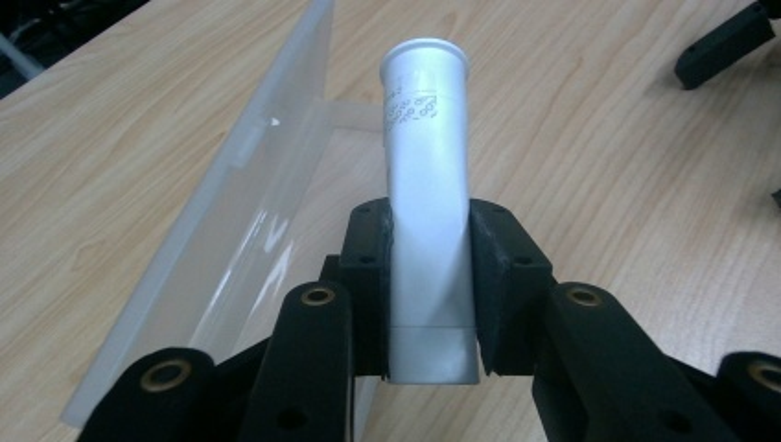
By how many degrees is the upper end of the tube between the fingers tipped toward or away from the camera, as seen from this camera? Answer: Away by 18 degrees.
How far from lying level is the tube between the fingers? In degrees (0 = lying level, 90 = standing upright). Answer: 16 degrees.
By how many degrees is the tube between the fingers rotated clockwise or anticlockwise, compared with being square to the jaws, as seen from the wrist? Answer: Anticlockwise by 2 degrees.
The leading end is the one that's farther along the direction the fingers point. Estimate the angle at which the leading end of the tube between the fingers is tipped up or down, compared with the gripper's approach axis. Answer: Up by 58 degrees.
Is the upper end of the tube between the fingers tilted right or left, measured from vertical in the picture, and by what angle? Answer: Left by 3 degrees.
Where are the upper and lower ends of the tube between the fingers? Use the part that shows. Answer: [419, 39] and [438, 384]
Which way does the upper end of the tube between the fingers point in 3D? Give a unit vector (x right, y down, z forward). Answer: x=-0.03, y=-0.97, z=0.25
